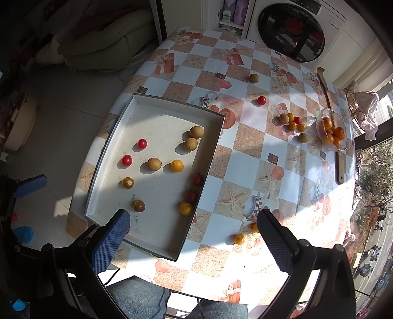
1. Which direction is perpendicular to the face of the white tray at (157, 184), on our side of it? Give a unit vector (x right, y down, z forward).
x=0.02, y=-0.24, z=-0.97
